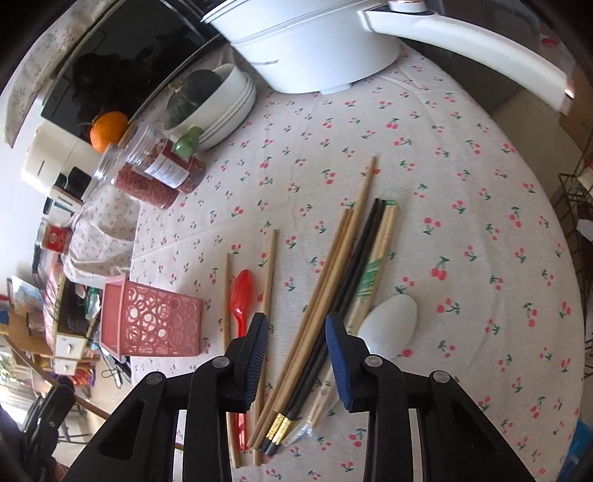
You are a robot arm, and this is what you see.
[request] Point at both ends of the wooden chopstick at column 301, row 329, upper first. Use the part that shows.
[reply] column 347, row 208 and column 251, row 446
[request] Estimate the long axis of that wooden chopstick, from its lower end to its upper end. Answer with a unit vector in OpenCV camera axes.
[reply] x=0.36, y=-0.91, z=0.18
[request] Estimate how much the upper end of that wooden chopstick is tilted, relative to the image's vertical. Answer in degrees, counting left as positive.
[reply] -22
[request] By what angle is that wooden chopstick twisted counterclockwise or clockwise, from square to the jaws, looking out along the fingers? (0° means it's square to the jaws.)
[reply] 22 degrees clockwise
